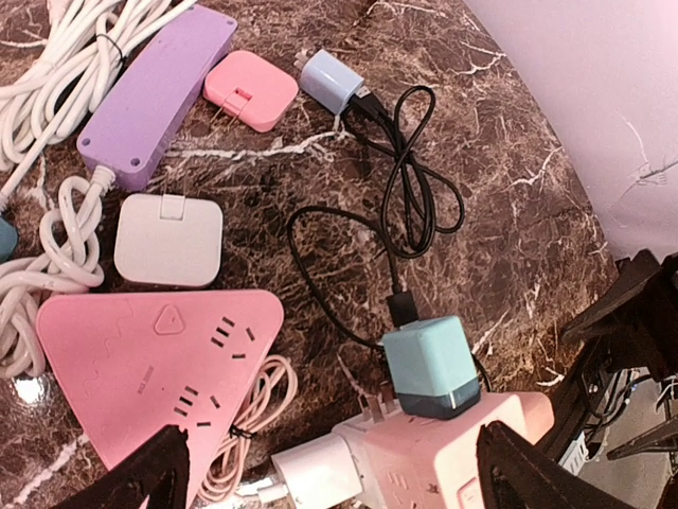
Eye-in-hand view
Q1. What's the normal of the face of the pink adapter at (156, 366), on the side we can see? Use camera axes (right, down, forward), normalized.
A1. (0.56, -0.17, -0.81)

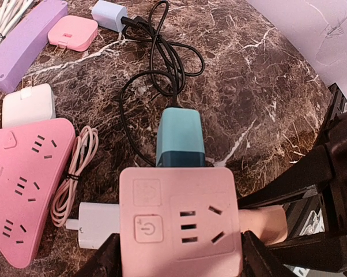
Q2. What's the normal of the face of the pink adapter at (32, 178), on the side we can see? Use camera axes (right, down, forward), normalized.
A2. (0.43, -0.28, -0.86)

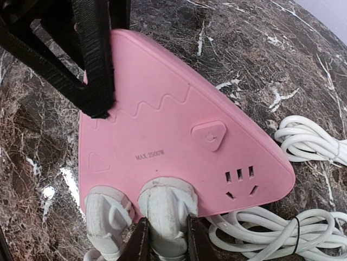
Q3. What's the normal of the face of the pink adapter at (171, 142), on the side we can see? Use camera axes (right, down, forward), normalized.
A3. (-0.10, 0.37, -0.92)

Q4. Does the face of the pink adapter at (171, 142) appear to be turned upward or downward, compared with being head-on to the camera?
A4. down

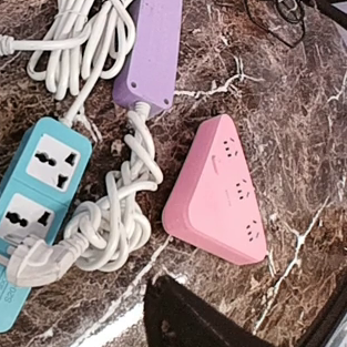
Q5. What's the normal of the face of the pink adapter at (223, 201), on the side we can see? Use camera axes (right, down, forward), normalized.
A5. (0.73, -0.22, -0.64)

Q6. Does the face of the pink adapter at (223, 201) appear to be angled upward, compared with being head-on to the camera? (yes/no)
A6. yes

